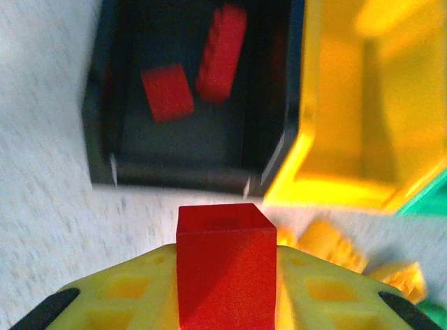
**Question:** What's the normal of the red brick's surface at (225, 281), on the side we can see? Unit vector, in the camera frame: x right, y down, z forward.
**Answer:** (0.14, 0.04, -0.99)

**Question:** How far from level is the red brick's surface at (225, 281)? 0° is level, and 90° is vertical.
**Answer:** 9 degrees

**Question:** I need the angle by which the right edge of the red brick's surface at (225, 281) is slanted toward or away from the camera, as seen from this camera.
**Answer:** away by 10 degrees

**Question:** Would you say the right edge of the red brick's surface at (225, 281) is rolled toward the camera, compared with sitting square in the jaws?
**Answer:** no

